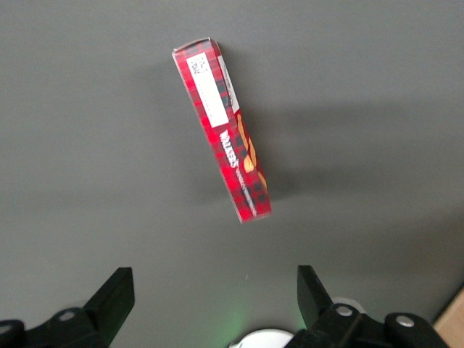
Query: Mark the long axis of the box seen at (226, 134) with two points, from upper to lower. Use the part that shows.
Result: (192, 41) and (257, 218)
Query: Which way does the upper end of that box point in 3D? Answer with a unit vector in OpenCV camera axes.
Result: x=-0.33, y=-0.86, z=-0.38
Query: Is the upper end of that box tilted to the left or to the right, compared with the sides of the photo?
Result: left
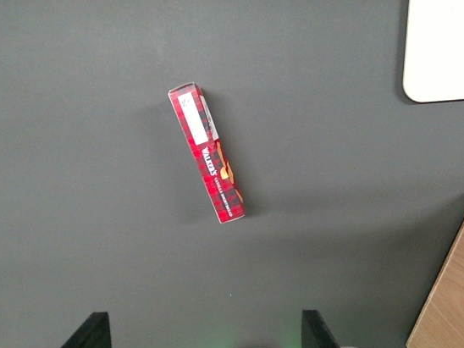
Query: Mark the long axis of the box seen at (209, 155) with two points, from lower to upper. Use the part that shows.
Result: (233, 220) and (183, 85)
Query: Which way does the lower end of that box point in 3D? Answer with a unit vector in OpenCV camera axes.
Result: x=0.33, y=0.93, z=0.18
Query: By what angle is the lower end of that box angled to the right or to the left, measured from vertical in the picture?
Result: 20° right
